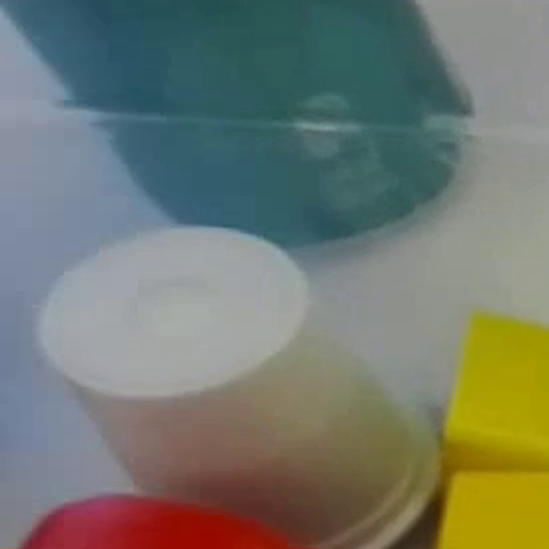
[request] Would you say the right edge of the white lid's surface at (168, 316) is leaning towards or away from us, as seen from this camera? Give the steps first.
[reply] Normal (right, down, forward): (-0.33, -0.64, -0.69)
Result: towards
